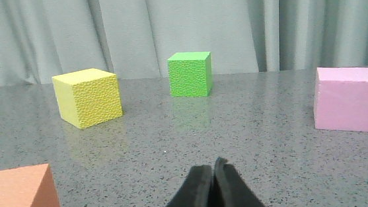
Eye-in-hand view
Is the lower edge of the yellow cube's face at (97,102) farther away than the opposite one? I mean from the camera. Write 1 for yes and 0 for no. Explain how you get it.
Normal (right, down, forward): x=0.65, y=0.22, z=-0.73
Result: 1
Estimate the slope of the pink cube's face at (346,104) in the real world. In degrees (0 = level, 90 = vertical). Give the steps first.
Normal (right, down, forward): x=-0.34, y=0.34, z=-0.88
Up: x=-0.08, y=-0.94, z=-0.33
Result: 90 degrees.
